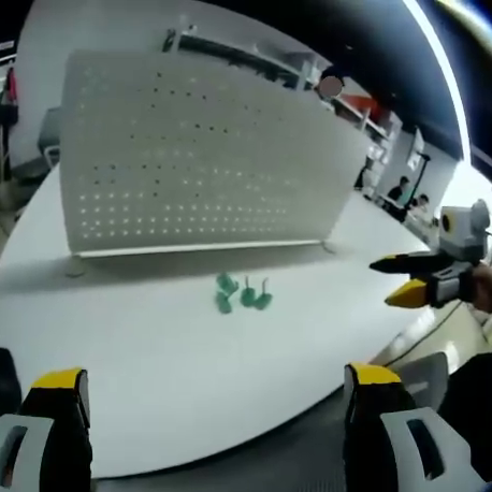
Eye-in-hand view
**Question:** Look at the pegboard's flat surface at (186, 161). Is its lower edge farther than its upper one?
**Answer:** yes

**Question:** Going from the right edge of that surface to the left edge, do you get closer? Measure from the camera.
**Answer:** yes

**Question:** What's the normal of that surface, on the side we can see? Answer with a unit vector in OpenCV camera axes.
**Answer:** (0.46, 0.60, -0.65)

